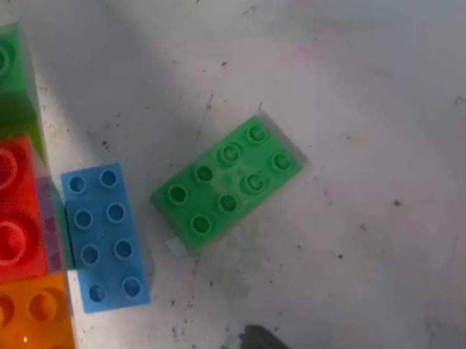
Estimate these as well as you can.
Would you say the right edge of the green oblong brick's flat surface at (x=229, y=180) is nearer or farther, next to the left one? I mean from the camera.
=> farther
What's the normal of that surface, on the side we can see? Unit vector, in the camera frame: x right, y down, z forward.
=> x=0.31, y=-0.19, z=-0.93
